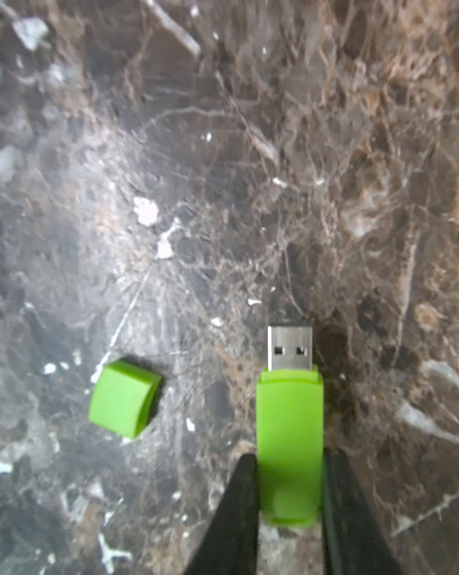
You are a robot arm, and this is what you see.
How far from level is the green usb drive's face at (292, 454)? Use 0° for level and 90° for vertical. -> 2 degrees
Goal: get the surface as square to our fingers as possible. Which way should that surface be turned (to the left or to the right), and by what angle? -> turn it to the right by 1 degree
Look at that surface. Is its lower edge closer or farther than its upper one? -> farther
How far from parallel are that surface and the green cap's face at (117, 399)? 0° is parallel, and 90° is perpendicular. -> 5 degrees
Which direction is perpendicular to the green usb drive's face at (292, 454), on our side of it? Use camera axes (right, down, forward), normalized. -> x=-0.22, y=0.11, z=-0.97
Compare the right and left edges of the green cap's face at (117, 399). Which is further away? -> the left edge
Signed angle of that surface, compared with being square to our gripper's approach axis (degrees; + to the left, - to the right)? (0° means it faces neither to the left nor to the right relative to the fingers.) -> 3
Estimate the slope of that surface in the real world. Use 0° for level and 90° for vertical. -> 3 degrees
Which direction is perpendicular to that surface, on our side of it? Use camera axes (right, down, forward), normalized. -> x=-0.25, y=0.03, z=-0.97
